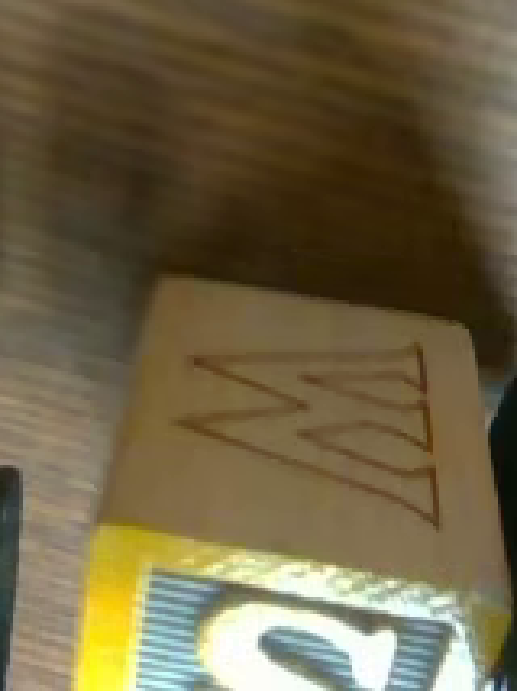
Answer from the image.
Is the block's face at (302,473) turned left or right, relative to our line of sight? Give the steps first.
Normal (right, down, forward): (0.16, -0.76, -0.63)
Result: right

